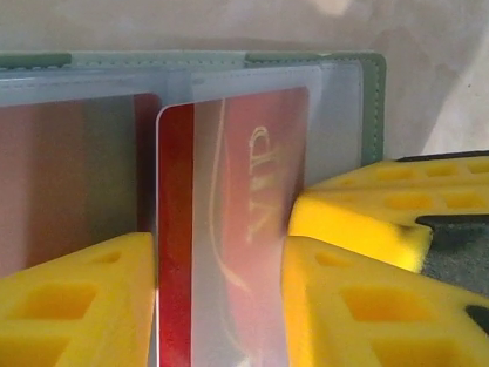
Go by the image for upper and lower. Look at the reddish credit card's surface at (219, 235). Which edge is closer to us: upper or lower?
upper
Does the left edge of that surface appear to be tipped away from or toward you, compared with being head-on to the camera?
toward
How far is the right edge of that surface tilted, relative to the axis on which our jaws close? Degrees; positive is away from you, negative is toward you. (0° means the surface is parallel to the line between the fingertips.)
42
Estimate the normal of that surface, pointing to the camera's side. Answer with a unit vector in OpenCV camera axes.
x=0.71, y=0.26, z=-0.66
